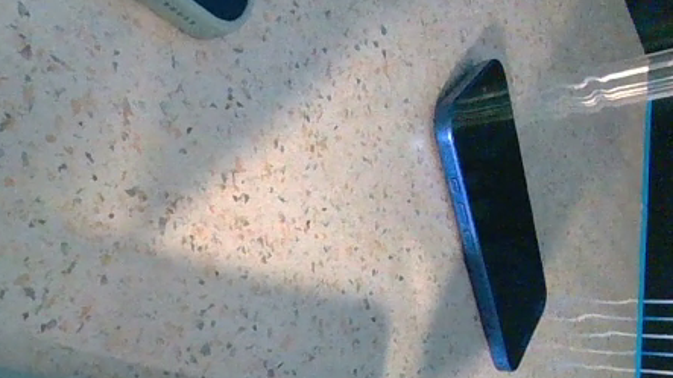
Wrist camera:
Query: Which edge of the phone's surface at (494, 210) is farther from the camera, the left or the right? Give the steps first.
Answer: Normal (right, down, forward): [0.83, -0.08, -0.55]
Result: Right.
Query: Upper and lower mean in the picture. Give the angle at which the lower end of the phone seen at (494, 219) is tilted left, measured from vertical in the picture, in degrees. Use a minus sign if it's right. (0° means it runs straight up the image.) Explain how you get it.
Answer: Ends: lower (522, 370); upper (465, 68)
Result: -11
